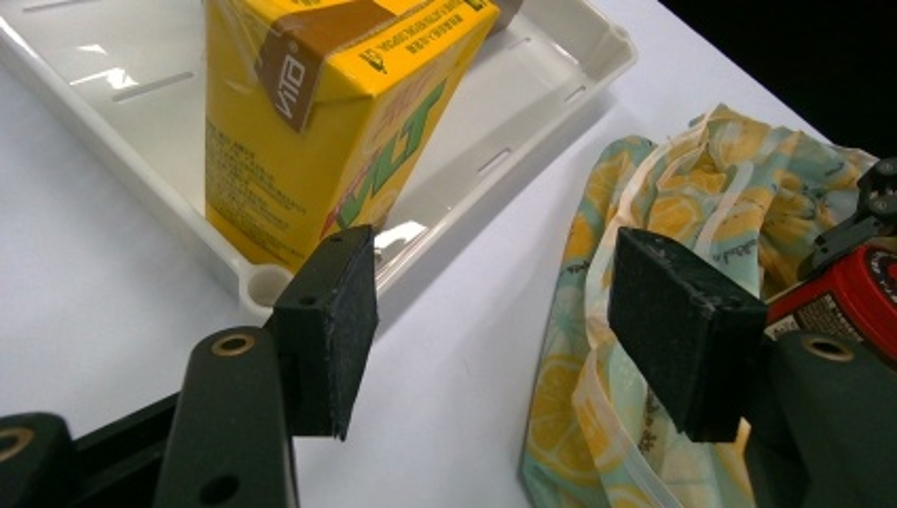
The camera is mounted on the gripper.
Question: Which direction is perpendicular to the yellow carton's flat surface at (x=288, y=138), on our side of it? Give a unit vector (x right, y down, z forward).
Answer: (-0.41, 0.61, -0.68)

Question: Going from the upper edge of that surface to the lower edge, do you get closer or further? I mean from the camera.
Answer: Further.

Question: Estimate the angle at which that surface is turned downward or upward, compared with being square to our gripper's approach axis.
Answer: 25 deg down.

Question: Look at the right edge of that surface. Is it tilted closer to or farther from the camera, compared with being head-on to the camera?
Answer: Closer.

